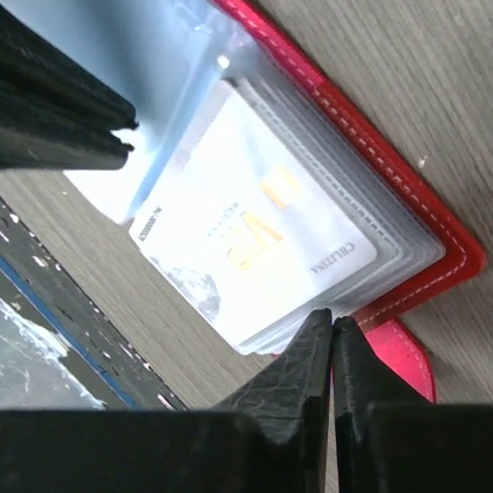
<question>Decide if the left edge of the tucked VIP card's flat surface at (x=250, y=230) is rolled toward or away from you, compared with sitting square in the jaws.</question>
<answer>away</answer>
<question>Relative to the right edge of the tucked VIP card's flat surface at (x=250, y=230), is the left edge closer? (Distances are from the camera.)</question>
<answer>no</answer>
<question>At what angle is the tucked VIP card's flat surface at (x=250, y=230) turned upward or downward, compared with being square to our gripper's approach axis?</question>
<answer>up by 11°</answer>
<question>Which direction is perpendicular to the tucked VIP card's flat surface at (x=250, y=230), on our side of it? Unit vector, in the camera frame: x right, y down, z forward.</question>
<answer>x=-0.62, y=0.52, z=-0.59</answer>
